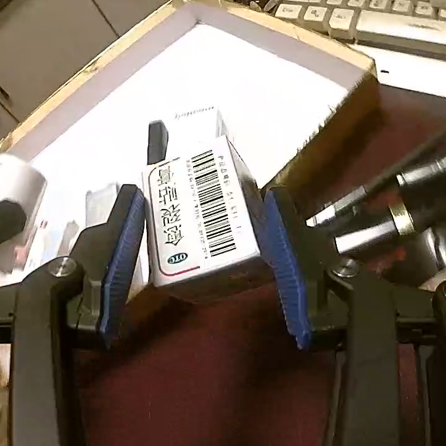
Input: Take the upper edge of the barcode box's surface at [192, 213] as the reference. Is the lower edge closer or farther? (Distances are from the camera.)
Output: Closer
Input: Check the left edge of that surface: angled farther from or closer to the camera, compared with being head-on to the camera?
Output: Farther
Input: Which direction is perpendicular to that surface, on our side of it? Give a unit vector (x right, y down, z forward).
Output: (-0.36, -0.24, -0.90)
